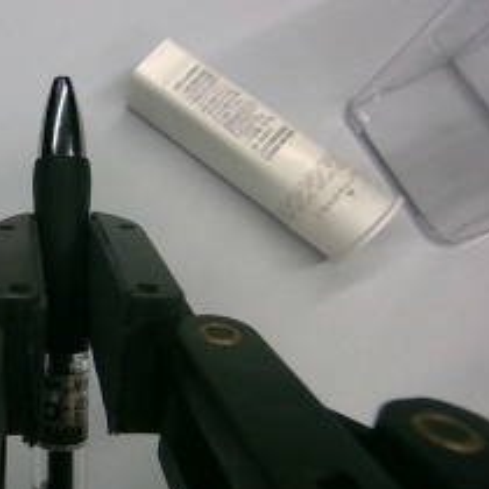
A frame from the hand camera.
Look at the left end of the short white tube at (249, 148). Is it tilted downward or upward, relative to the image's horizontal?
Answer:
up
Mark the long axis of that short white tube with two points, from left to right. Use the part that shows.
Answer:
(137, 66) and (369, 239)
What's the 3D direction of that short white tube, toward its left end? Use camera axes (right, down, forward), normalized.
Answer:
x=-0.75, y=-0.66, z=-0.01
